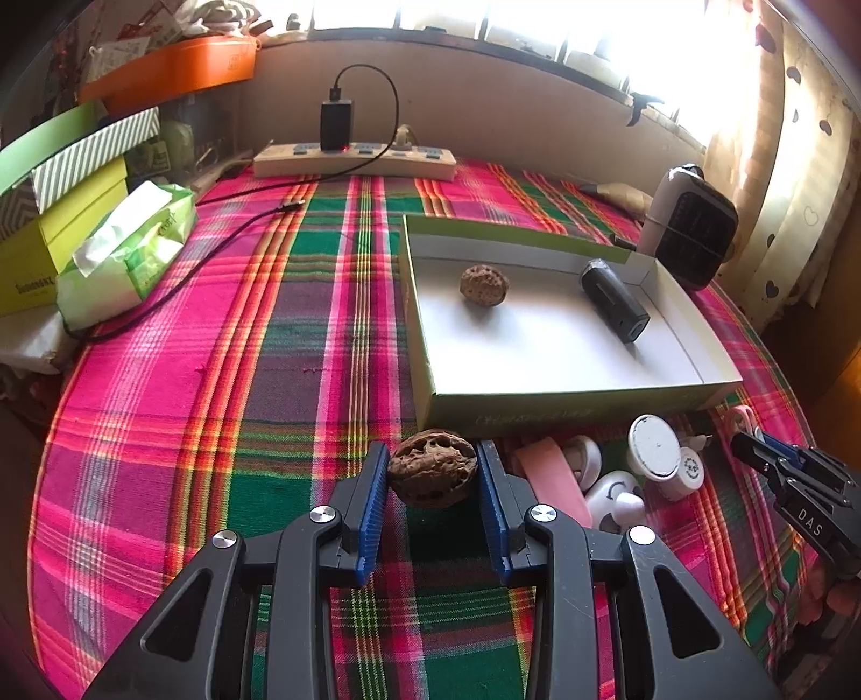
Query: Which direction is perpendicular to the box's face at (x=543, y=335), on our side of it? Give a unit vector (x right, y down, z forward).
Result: (0.15, -0.64, -0.75)
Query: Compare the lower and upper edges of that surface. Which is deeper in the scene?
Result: Upper.
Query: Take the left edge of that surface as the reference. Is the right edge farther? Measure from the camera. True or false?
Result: True.
